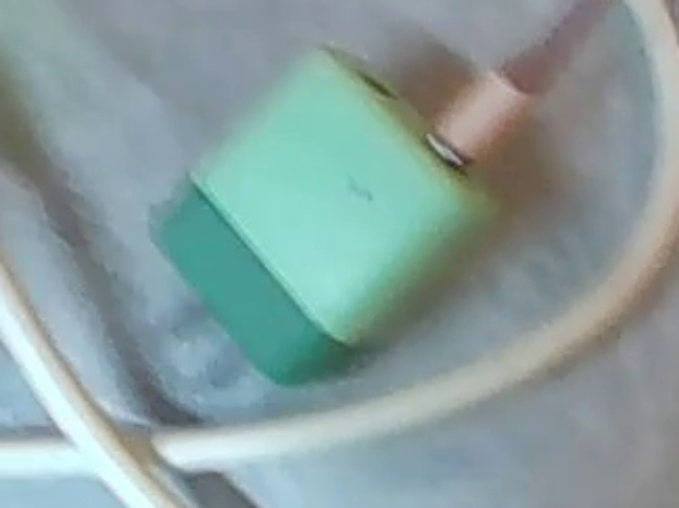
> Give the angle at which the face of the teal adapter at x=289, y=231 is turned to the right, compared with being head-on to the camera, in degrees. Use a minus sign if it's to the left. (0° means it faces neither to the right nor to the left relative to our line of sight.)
-22
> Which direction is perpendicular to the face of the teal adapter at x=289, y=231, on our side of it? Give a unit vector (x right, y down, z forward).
[-0.35, 0.00, -0.94]
